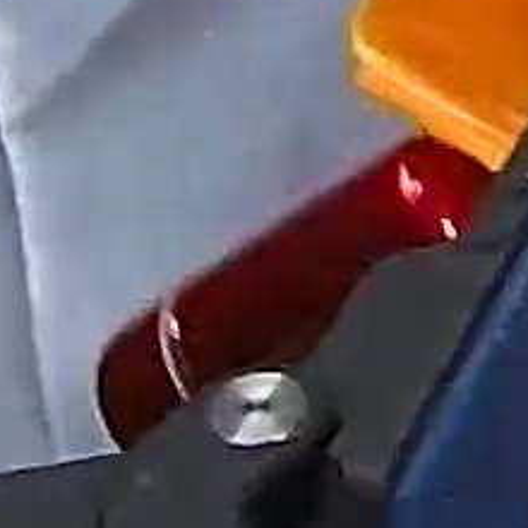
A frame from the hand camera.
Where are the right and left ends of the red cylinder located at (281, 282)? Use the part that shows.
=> (469, 148) and (95, 414)
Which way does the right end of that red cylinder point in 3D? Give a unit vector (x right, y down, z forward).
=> [0.66, -0.48, -0.58]
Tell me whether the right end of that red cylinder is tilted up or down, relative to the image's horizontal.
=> up
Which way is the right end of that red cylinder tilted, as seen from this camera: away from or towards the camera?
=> towards the camera
